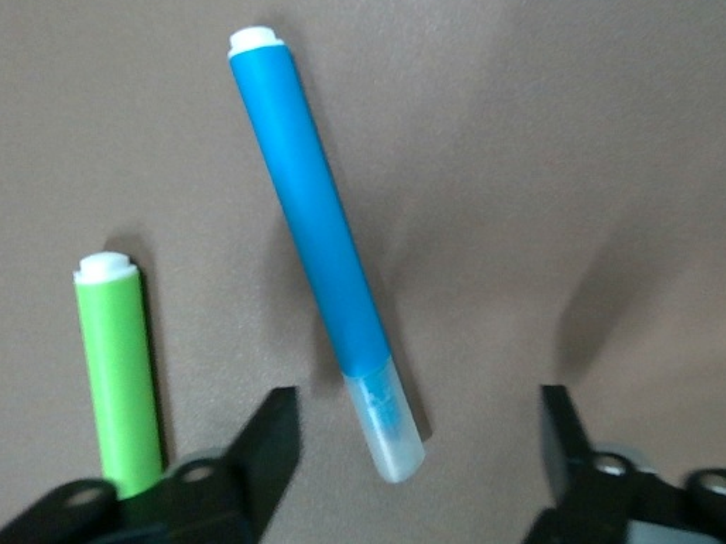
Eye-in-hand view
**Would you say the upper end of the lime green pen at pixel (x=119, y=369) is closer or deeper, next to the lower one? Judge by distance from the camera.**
closer

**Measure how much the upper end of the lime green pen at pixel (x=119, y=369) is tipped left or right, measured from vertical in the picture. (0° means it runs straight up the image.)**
left by 7 degrees

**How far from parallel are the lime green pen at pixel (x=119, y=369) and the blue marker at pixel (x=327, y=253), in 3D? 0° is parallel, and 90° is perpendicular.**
17 degrees

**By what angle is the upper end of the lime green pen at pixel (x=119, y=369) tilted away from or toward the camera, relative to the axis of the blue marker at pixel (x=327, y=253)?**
toward by 10 degrees

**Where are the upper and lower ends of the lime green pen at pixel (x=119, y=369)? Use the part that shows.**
(x=106, y=251) and (x=134, y=495)

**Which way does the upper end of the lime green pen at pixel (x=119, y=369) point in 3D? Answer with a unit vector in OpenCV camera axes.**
[-0.02, -0.95, -0.31]

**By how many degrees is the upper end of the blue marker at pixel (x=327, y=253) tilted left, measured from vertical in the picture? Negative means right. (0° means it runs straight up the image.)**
19

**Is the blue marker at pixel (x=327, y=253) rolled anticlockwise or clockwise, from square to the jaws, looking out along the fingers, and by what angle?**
anticlockwise by 15 degrees

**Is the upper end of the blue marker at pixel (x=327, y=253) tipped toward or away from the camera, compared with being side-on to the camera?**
toward

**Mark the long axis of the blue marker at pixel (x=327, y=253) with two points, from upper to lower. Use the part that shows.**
(x=249, y=27) and (x=406, y=479)

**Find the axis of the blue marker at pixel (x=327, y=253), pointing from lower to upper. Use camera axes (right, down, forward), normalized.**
[-0.31, -0.92, -0.25]

